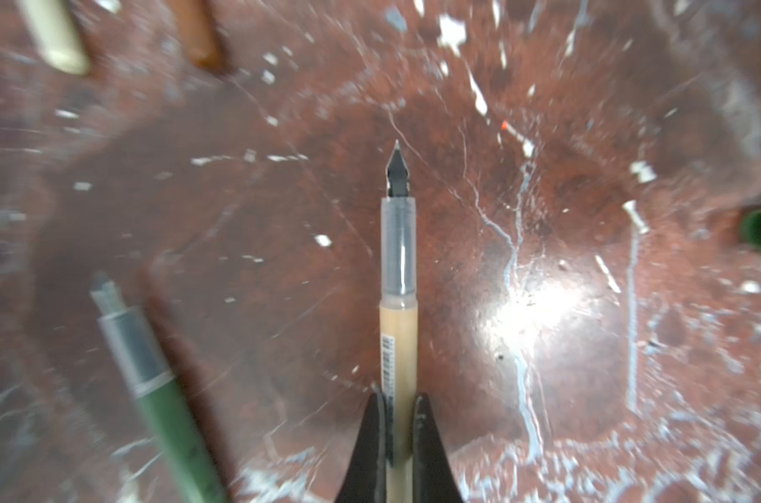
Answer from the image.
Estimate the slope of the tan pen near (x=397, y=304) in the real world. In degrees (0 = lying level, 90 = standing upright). 1 degree
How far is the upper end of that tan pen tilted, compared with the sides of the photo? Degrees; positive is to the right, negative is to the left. -2
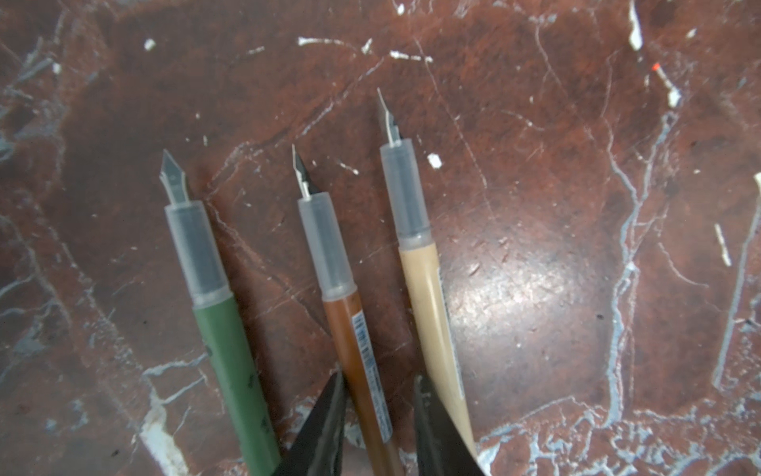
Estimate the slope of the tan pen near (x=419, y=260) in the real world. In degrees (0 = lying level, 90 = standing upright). 1 degree
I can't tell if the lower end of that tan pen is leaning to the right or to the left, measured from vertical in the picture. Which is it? right
